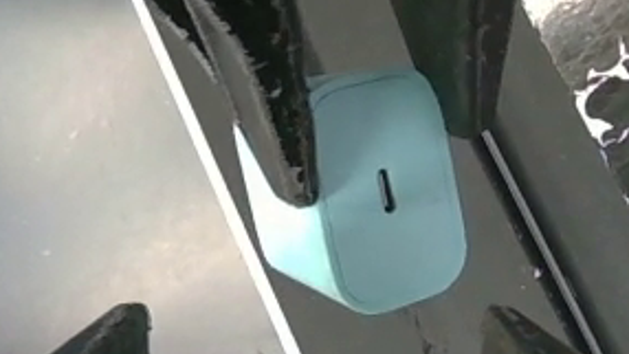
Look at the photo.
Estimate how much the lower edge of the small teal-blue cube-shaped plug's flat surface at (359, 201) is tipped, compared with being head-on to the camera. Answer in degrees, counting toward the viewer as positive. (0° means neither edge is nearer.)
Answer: -6
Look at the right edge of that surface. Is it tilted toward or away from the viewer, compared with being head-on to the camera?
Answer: Away
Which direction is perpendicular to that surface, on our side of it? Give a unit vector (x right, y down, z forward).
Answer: [0.28, 0.07, -0.96]
